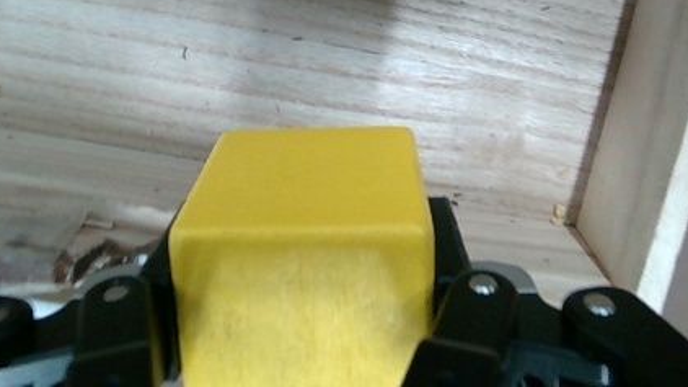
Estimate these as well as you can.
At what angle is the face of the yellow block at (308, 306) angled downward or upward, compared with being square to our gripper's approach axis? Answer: 1° downward
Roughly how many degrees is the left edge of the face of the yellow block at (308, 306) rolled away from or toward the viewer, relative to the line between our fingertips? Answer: 1° away from the viewer
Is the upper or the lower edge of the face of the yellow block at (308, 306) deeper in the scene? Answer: the lower edge
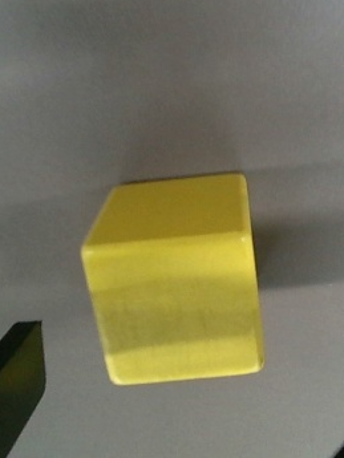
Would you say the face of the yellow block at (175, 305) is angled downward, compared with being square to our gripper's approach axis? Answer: yes
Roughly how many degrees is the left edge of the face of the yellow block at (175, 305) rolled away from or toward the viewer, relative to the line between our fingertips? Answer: 1° away from the viewer
